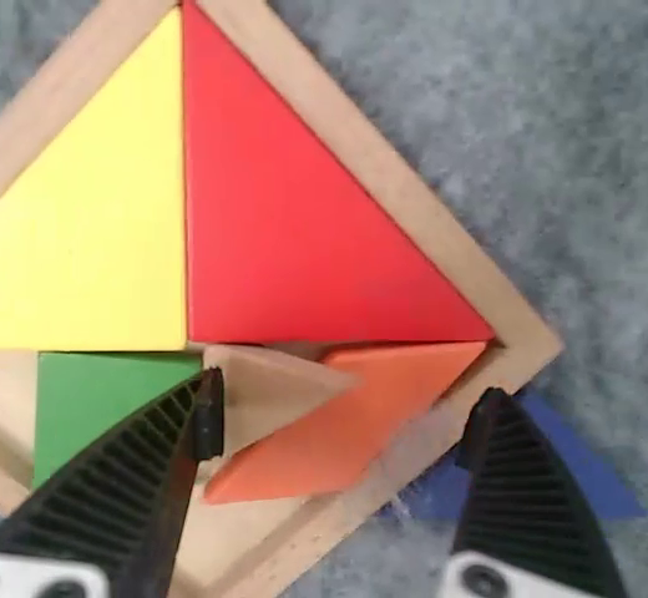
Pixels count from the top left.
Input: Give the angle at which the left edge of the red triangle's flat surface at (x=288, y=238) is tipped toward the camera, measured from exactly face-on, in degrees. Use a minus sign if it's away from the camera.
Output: 6
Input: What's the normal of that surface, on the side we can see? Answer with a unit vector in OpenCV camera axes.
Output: (0.16, 0.24, -0.96)
